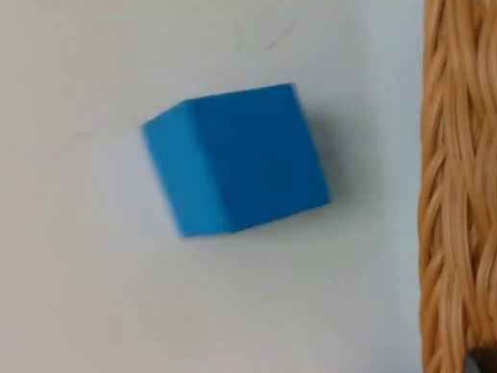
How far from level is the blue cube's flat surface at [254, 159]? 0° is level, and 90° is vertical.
1 degree.
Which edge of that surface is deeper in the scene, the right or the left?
The right edge.
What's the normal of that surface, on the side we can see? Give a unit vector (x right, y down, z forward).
(0.47, -0.15, -0.87)
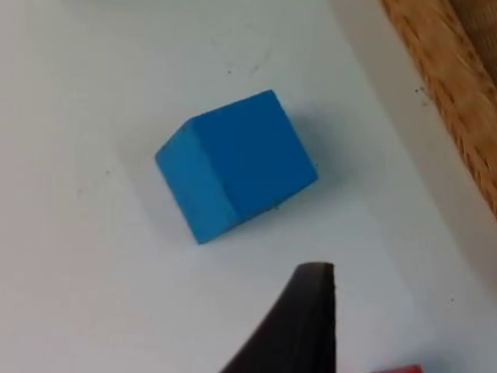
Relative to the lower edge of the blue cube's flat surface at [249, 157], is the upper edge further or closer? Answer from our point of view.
Further.
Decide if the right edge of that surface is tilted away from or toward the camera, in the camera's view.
Away from the camera.
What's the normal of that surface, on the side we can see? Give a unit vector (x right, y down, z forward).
(0.32, -0.30, -0.90)
